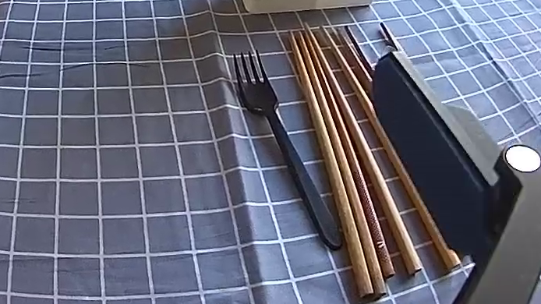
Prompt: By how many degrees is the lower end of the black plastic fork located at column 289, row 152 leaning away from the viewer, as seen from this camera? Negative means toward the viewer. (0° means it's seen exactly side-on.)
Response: -28

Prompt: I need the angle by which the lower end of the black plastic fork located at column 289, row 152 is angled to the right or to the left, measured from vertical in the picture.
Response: 27 degrees right

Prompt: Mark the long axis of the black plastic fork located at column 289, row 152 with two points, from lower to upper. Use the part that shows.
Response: column 338, row 249 and column 238, row 53

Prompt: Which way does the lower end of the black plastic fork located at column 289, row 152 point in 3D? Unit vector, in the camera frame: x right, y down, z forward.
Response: (0.38, 0.80, -0.46)

